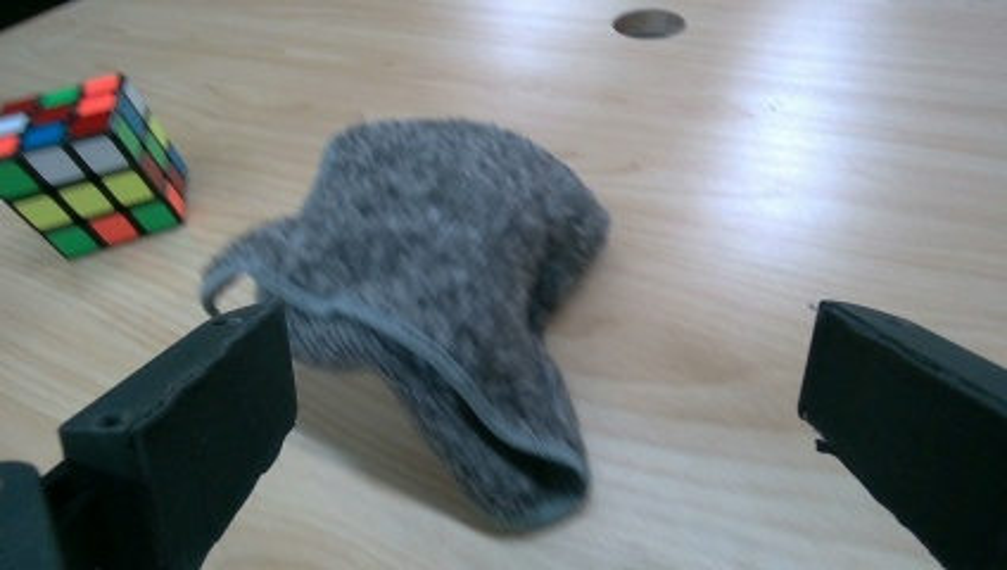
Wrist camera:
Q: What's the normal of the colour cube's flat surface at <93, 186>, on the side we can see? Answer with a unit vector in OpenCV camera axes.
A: x=0.40, y=0.69, z=-0.60
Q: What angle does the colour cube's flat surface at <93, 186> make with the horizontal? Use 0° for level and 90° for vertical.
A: 88 degrees
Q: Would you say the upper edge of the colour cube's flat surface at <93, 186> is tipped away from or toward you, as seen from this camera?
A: Toward
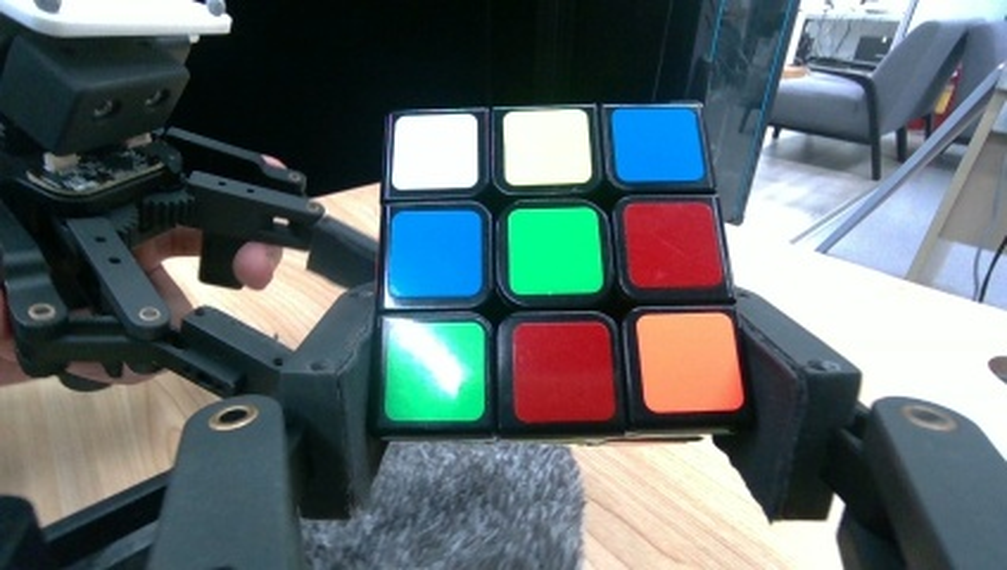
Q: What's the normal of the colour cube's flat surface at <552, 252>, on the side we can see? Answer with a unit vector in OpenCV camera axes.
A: x=-0.03, y=-0.32, z=-0.95
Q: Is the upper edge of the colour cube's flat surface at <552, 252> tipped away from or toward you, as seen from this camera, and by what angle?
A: 22 degrees away
